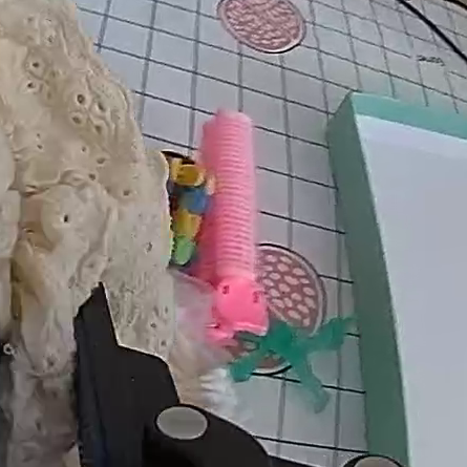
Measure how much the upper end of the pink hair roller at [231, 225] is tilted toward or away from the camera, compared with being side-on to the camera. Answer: 26 degrees away
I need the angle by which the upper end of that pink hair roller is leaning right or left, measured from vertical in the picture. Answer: 2 degrees left
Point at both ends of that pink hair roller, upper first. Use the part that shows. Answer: [225, 109] and [232, 341]
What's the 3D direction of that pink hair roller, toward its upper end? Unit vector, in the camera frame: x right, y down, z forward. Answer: [-0.04, -0.91, 0.42]
